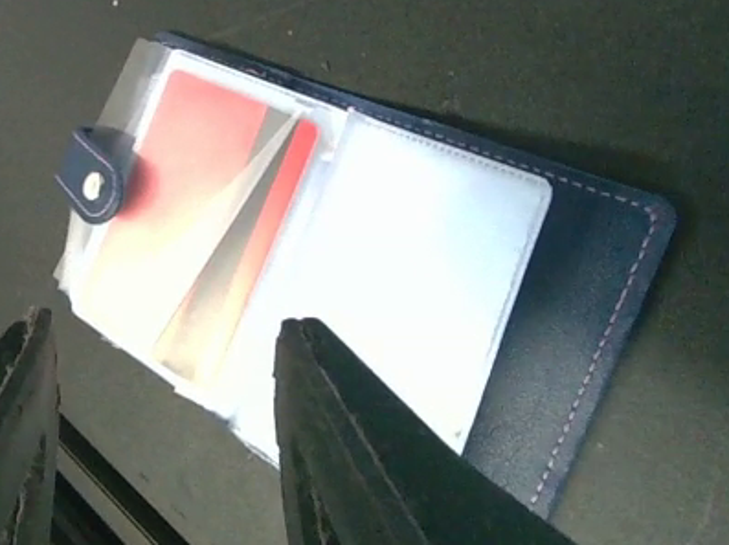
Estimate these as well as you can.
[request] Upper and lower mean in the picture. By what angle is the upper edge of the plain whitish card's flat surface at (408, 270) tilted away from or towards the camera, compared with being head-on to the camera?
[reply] 0 degrees
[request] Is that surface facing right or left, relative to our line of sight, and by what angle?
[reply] Left by 19 degrees
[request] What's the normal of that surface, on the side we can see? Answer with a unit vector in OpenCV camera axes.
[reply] x=-0.37, y=0.00, z=-0.93
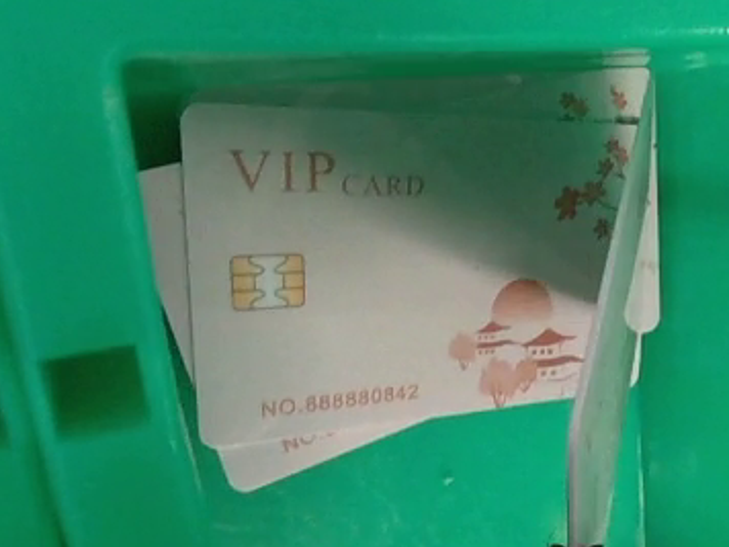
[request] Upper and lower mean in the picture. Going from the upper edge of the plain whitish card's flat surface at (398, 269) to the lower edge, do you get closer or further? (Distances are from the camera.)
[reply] Further
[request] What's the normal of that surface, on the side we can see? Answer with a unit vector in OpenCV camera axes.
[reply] x=0.28, y=0.17, z=-0.95
